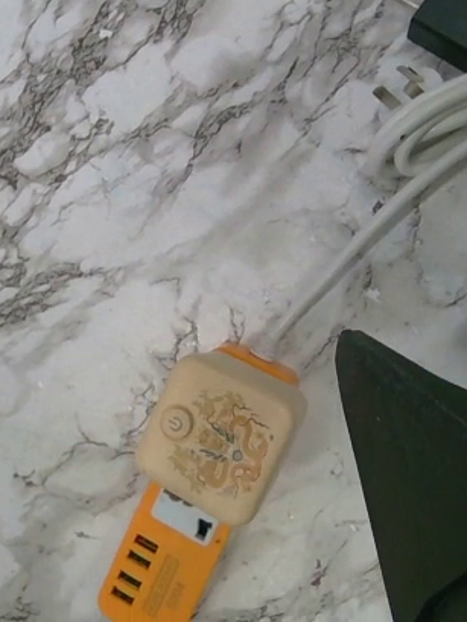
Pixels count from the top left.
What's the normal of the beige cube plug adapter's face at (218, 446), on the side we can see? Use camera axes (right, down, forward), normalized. [-0.18, -0.05, -0.98]
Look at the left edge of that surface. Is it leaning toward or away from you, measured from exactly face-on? away
